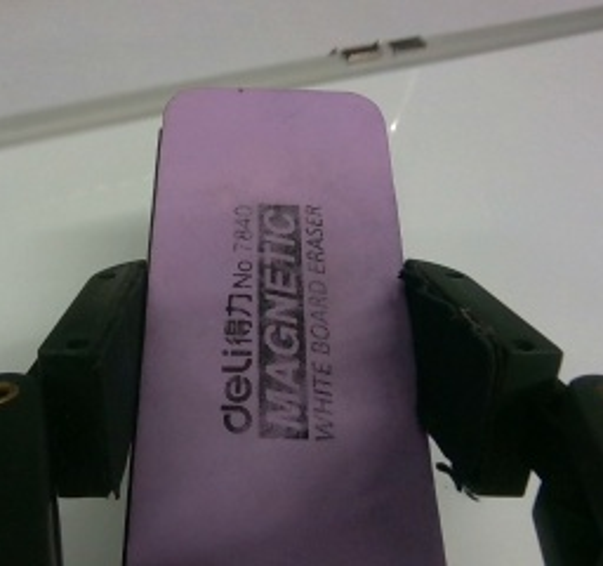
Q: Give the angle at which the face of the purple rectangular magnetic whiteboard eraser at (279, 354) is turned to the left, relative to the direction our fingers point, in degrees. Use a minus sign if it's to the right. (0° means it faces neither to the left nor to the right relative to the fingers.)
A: -2
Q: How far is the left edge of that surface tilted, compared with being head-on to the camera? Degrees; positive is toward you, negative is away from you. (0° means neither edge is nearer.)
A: 8
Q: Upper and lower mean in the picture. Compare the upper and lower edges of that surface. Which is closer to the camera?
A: The lower edge.
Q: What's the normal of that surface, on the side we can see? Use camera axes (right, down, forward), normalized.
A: [0.16, -0.42, -0.89]
